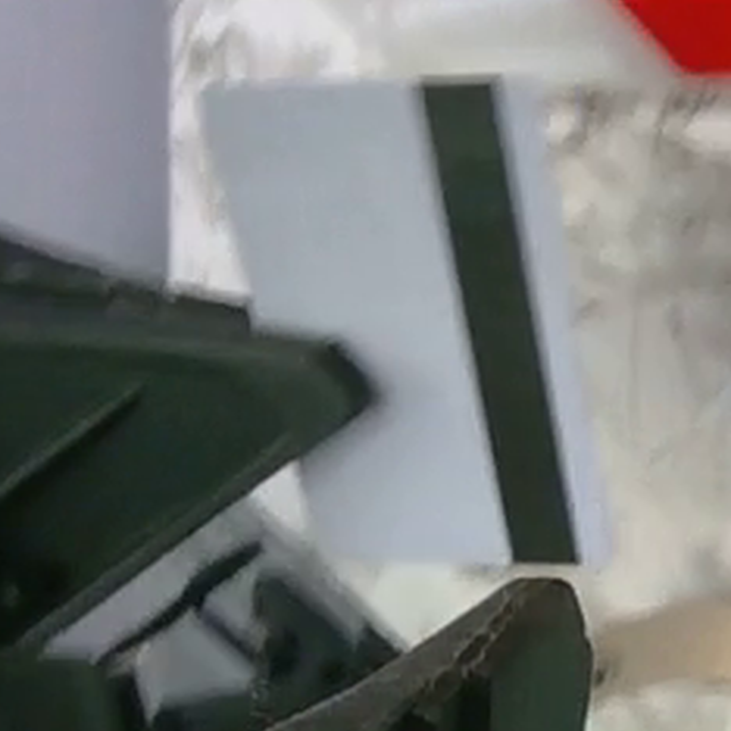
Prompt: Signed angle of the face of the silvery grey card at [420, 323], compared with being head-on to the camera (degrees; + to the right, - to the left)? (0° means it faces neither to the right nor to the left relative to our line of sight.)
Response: -25

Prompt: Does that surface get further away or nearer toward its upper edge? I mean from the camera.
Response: nearer

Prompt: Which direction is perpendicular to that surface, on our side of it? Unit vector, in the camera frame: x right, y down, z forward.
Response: (-0.42, 0.40, -0.81)

